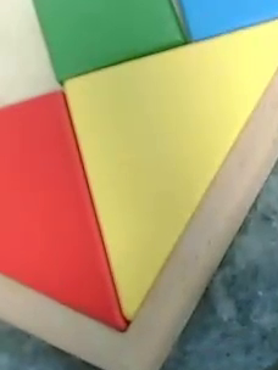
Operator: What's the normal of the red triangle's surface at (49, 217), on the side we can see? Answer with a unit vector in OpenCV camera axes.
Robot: (-0.38, -0.31, -0.87)
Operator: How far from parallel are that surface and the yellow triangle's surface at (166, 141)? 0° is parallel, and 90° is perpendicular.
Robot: 1 degree.
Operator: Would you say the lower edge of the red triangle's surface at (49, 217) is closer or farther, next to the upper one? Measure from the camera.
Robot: Closer.
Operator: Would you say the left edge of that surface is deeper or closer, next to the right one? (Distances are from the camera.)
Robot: Deeper.
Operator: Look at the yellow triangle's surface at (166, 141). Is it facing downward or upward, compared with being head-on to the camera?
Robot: Up.
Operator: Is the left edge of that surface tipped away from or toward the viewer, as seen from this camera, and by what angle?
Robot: Away by 20 degrees.
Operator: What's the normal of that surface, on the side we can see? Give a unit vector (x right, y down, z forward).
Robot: (-0.36, -0.31, -0.88)
